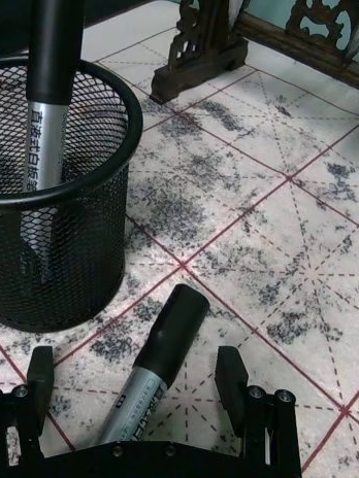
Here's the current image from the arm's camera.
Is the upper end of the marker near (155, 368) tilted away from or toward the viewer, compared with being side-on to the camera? away
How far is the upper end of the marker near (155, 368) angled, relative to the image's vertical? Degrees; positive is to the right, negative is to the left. 27
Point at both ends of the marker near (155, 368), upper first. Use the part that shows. (195, 290) and (111, 453)
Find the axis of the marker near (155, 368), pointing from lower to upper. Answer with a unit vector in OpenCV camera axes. (0.41, -0.71, 0.56)
